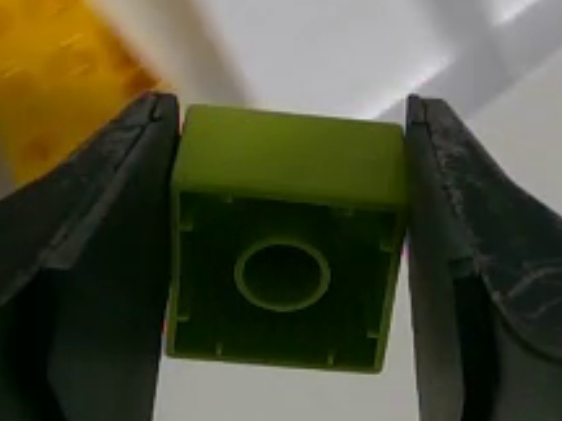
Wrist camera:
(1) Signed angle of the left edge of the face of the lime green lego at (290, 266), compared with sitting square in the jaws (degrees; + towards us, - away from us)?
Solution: 2
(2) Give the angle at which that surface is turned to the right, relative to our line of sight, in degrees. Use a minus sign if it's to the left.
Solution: 0
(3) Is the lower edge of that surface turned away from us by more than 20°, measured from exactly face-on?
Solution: yes
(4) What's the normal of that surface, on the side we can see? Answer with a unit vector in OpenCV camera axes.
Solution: (-0.01, 0.65, -0.76)
